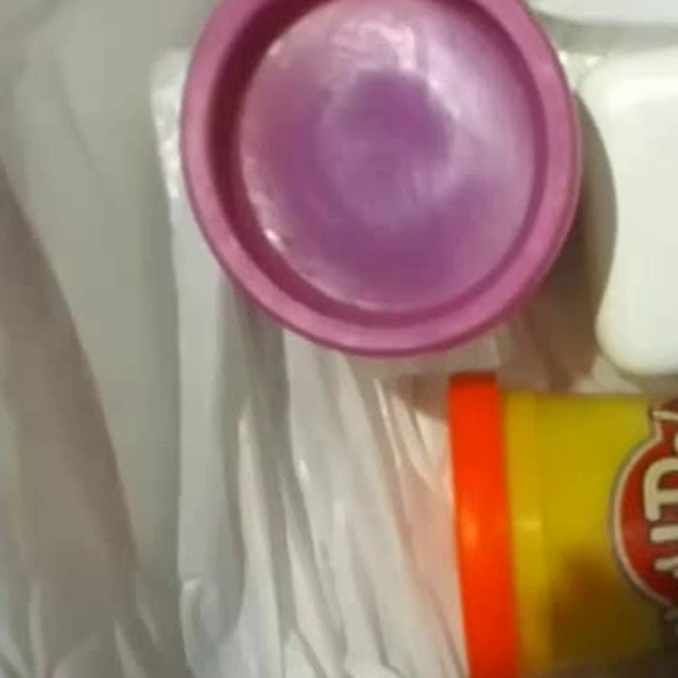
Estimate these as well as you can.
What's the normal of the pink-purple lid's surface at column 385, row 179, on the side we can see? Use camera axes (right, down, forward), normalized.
[-0.24, 0.06, -0.97]

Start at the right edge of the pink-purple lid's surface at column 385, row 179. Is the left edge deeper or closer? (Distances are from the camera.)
Deeper

